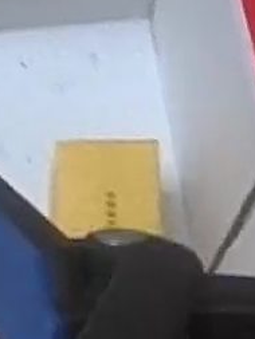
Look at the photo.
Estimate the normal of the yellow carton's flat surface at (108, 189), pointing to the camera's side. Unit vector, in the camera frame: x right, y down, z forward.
x=0.11, y=-0.45, z=-0.88
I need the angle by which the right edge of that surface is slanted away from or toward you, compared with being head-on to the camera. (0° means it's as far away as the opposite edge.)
6 deg away
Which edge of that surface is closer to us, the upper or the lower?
lower
